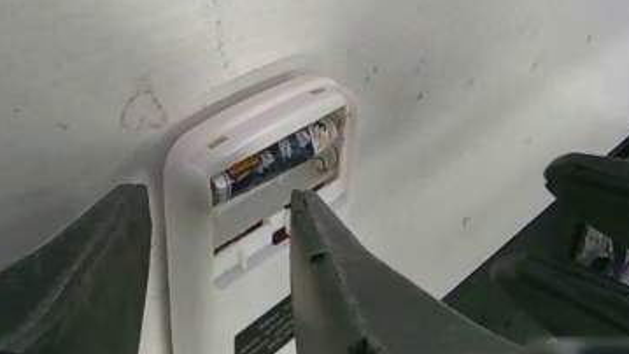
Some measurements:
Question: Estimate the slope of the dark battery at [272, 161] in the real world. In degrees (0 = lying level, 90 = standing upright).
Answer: 2 degrees

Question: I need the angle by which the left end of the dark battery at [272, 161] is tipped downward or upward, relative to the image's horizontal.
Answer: 27 degrees down

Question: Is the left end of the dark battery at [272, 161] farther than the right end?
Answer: no

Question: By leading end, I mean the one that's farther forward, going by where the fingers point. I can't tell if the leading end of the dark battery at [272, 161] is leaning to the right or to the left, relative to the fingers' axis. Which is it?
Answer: right

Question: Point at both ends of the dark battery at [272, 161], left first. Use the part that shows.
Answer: [209, 193] and [336, 129]

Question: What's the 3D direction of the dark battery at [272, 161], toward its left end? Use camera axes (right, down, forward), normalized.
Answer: x=-0.62, y=0.35, z=-0.70

